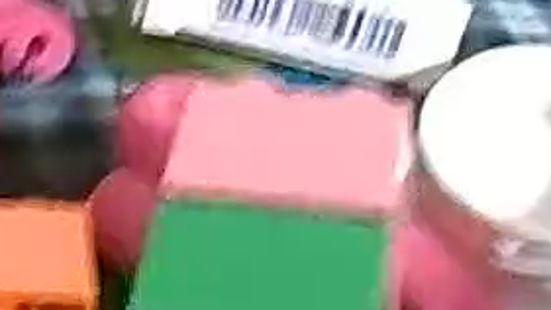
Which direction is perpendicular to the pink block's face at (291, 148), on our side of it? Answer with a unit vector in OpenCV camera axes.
x=-0.03, y=-0.60, z=-0.80
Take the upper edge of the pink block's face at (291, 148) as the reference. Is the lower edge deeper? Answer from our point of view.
no
